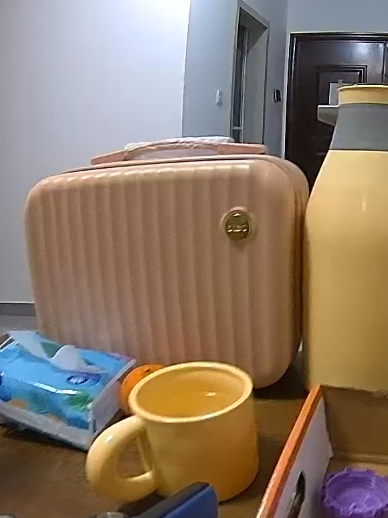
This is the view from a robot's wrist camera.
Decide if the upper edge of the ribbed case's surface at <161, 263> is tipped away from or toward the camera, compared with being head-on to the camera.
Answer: Toward.
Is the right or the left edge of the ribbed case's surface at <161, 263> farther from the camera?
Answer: Left.
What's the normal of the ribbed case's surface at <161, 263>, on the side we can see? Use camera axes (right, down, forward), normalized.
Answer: [-0.34, 0.21, -0.92]
